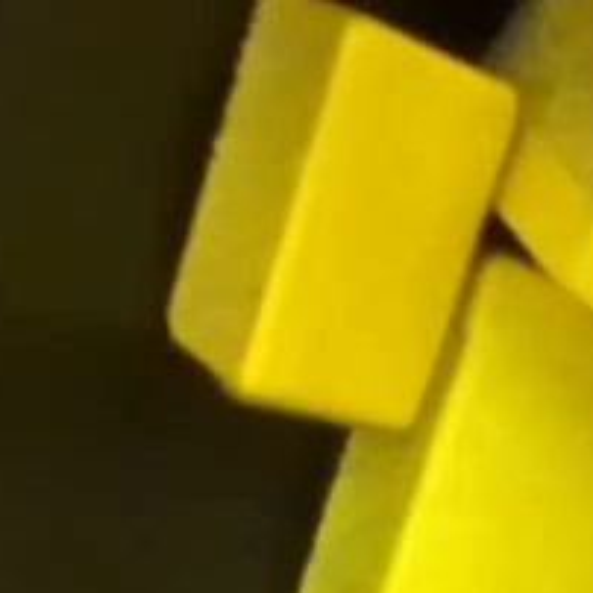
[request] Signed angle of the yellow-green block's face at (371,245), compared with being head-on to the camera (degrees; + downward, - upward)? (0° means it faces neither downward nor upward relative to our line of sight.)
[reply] 13
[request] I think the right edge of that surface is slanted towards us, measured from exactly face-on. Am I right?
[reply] No.
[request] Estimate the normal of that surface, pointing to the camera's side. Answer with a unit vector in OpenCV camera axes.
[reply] x=0.47, y=0.22, z=-0.85
